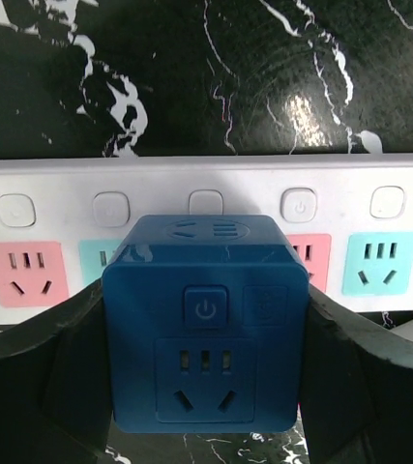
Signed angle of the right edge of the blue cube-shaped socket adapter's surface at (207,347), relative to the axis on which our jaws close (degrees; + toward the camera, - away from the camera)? -1
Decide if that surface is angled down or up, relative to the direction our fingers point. up
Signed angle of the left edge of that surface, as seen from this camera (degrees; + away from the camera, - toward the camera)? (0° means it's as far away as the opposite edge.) -1
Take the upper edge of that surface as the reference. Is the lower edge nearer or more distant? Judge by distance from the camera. more distant
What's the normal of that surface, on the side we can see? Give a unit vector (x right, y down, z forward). (0.01, 0.23, -0.97)
